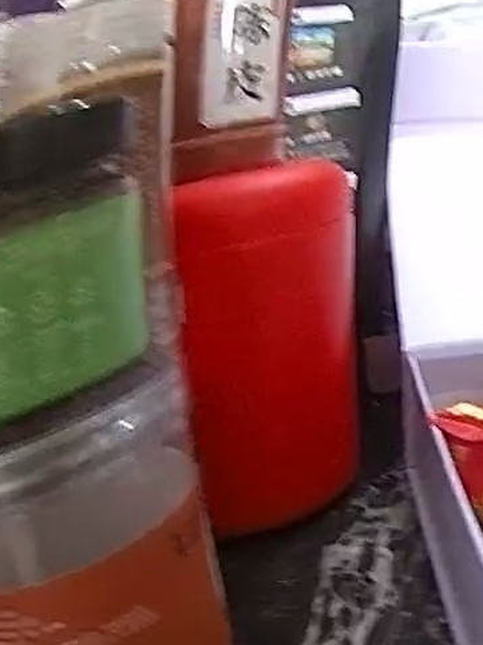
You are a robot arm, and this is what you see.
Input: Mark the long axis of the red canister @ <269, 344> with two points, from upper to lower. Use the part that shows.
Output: <274, 164> and <279, 525>
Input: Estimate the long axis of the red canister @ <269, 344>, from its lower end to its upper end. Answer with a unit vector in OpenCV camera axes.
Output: x=-0.09, y=-0.98, z=-0.17
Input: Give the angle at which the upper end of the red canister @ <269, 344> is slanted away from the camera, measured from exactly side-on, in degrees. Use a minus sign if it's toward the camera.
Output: -12
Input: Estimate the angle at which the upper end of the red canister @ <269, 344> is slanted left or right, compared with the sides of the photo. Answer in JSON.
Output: {"direction": "left", "degrees": 1}
